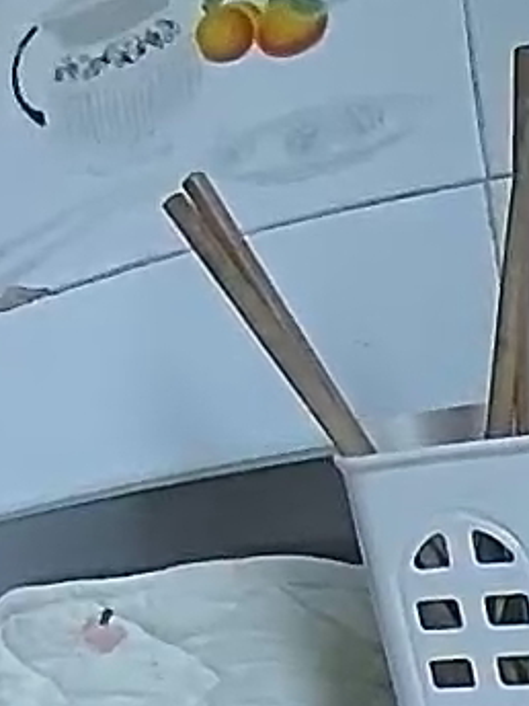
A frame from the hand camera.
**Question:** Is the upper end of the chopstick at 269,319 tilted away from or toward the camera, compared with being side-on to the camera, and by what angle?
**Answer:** Away by 4 degrees

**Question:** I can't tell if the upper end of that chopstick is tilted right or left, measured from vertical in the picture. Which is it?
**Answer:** Left

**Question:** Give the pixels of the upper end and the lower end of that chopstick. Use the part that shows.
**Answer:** 177,183 and 362,456

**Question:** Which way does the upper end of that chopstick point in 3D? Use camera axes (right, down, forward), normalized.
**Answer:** [-0.57, -0.82, 0.04]

